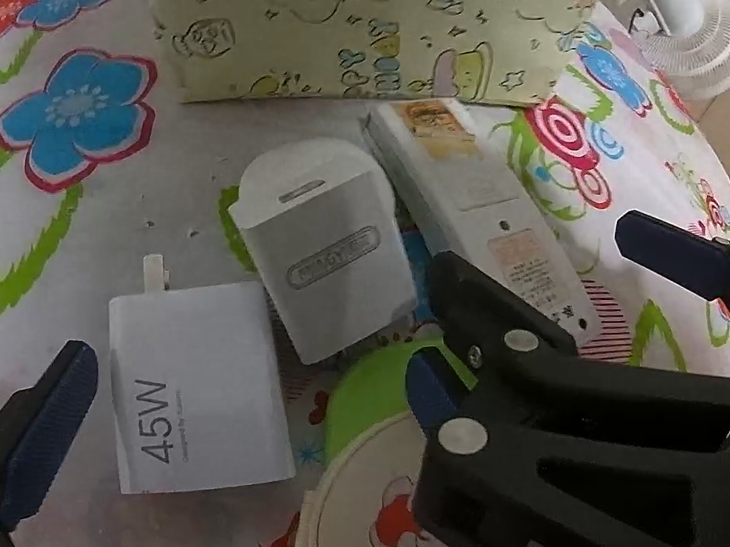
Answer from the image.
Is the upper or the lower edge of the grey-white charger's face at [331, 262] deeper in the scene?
The lower edge.
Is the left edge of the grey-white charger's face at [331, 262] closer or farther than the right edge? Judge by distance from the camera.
Closer.
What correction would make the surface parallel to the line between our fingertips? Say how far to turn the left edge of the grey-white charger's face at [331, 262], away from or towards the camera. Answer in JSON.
{"turn": "away", "degrees": 8}
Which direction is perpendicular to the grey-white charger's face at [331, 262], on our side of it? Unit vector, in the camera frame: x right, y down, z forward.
(0.41, 0.31, -0.86)
